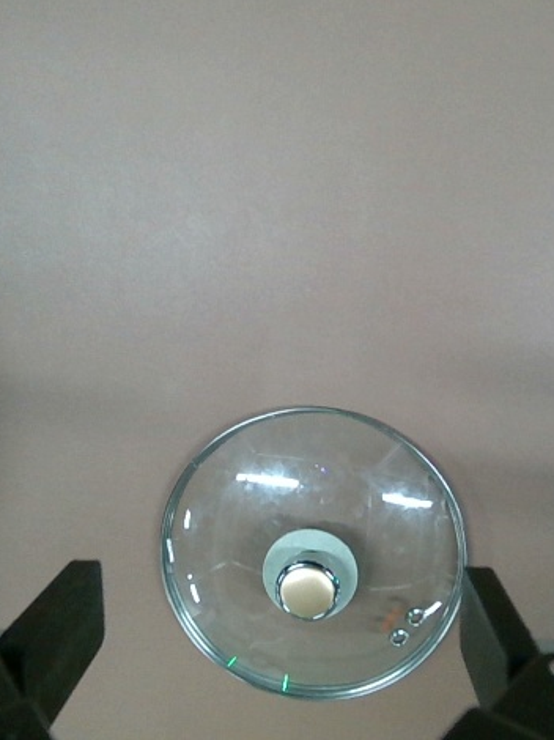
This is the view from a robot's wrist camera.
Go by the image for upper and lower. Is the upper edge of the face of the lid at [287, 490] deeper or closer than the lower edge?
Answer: closer
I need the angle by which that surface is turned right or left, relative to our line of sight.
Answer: 7 deg left
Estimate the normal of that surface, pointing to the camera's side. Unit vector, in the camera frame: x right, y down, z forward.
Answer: x=-0.14, y=0.11, z=-0.98
